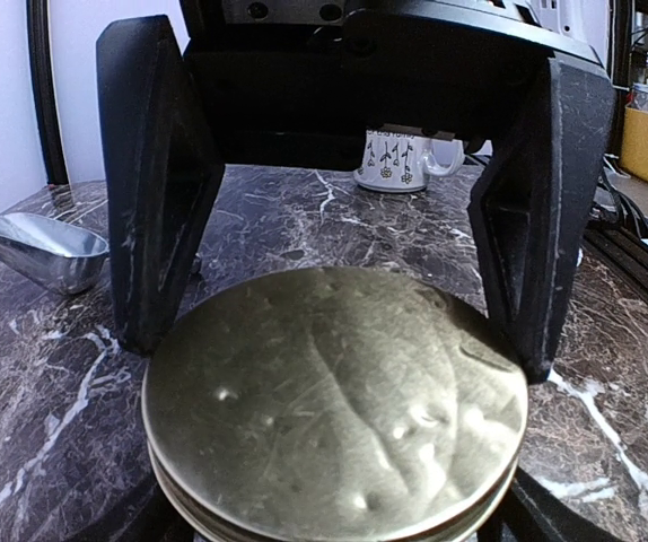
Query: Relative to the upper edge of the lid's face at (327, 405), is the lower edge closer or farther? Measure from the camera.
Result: Closer
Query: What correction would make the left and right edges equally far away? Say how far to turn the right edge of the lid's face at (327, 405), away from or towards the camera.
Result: 0 degrees
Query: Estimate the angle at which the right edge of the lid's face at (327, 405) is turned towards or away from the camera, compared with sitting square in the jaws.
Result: 1 degree away
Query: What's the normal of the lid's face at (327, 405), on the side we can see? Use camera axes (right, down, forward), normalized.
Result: (0.00, -0.83, -0.55)
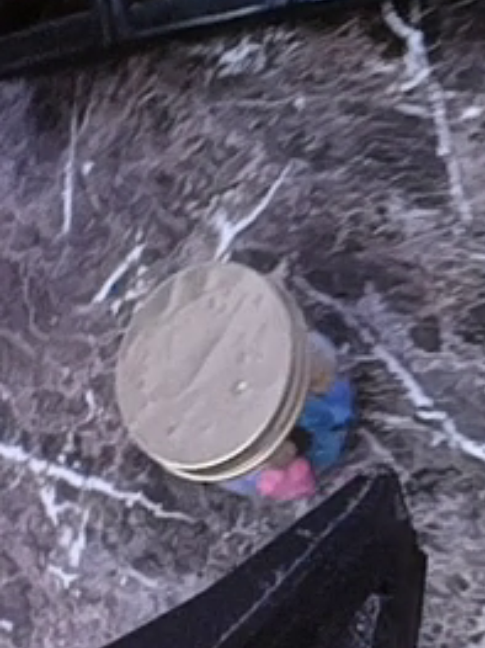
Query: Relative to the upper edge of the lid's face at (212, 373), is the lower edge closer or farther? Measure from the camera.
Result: Closer
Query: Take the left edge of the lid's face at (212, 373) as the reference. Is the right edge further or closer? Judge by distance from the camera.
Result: Closer
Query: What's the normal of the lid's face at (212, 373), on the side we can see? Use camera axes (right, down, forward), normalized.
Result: (-0.50, -0.38, -0.78)
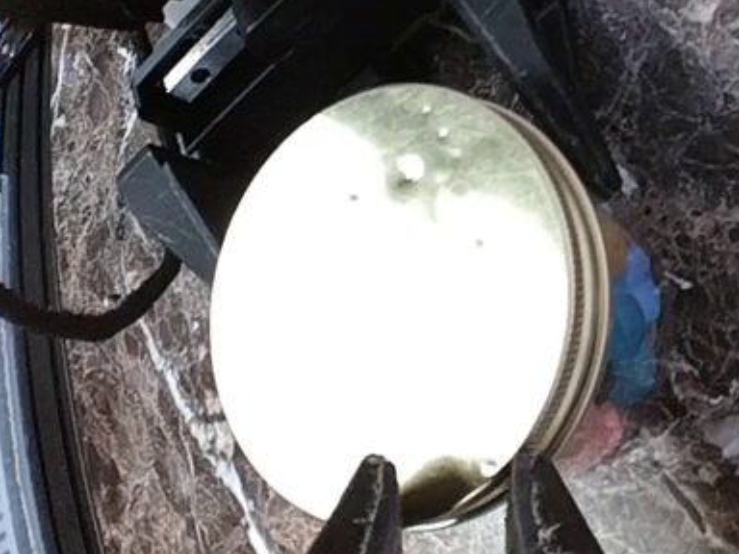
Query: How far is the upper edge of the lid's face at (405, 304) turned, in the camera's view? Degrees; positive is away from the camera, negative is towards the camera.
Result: 9
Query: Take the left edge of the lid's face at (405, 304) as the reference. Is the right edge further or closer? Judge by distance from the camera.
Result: Closer
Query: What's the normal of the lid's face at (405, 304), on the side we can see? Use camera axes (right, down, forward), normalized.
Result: (-0.59, -0.17, -0.79)
